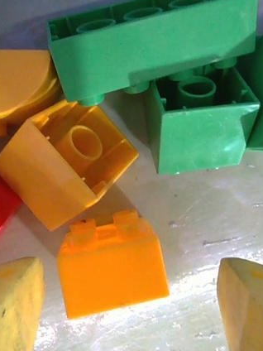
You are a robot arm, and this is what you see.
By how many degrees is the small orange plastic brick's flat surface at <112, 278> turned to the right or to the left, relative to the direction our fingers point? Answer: right by 8 degrees
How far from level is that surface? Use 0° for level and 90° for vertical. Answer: 1 degree
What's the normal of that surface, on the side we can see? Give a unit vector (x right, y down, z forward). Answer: [0.12, 0.06, -0.99]
